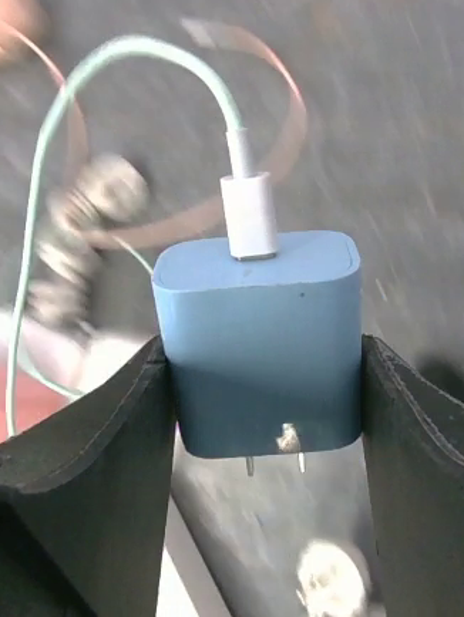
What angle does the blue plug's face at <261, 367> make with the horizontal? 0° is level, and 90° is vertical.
35°
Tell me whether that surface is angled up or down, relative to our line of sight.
down
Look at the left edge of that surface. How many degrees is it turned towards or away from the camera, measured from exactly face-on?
3° away from the camera
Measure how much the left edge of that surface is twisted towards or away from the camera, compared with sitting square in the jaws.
1° away from the camera
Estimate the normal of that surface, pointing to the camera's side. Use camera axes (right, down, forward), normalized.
x=-0.09, y=0.46, z=-0.88
